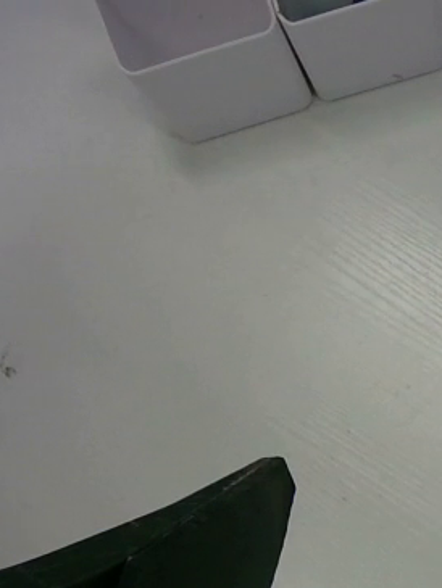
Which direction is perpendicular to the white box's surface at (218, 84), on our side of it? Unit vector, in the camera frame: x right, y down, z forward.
[0.16, 0.89, -0.42]

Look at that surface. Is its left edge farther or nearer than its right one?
nearer

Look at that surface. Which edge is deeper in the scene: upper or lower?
lower

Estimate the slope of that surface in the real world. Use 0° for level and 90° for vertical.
88°

